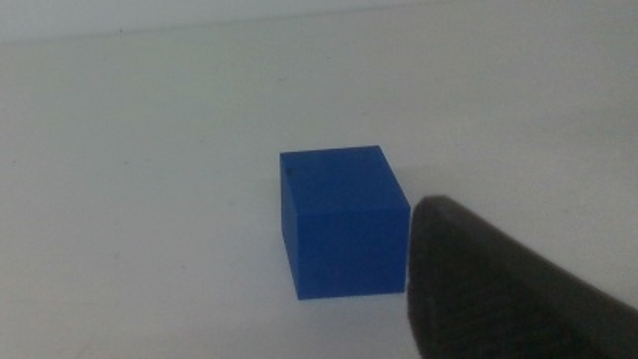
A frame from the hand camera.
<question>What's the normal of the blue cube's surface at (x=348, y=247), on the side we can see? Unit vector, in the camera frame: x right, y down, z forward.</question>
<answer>x=0.15, y=0.59, z=-0.79</answer>
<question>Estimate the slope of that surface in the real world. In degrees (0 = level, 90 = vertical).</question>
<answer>89°.</answer>
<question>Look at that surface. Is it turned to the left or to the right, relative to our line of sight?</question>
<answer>Right.</answer>
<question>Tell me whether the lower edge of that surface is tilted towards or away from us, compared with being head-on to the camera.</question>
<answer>Away.</answer>
